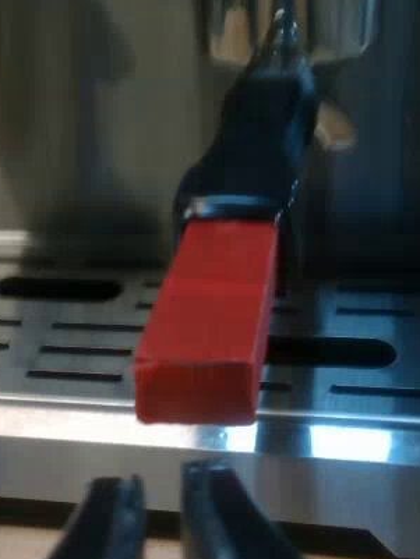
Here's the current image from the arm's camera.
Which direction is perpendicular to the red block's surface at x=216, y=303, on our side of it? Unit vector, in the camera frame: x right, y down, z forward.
[-0.07, -0.84, -0.54]
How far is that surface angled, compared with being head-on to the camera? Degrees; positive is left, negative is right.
7
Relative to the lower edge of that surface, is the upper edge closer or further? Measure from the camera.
Further.
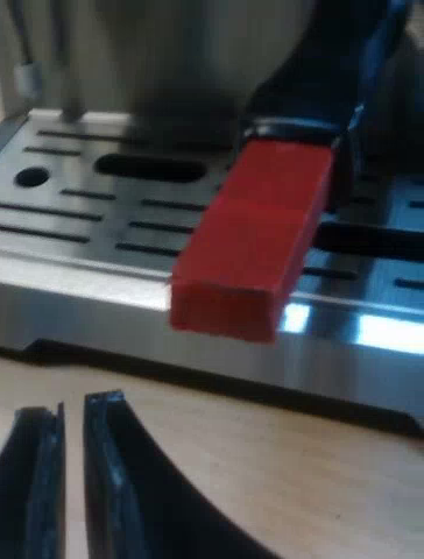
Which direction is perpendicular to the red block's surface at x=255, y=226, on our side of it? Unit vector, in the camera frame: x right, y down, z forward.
[-0.06, -0.72, -0.69]
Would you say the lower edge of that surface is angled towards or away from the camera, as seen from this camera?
Towards the camera.
